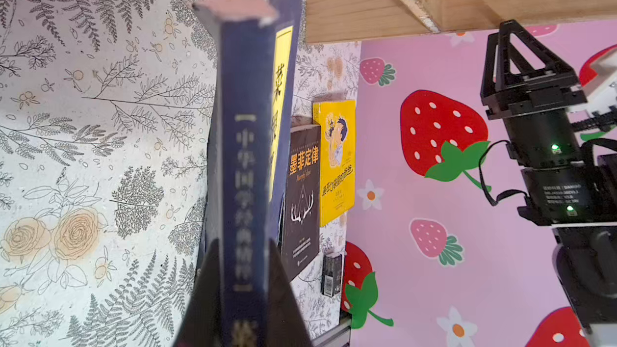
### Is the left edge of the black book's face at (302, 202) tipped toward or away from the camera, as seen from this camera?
Toward.

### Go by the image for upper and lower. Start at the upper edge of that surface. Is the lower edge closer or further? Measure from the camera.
Further.

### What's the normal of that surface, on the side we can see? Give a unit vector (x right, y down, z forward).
[0.92, 0.14, -0.38]

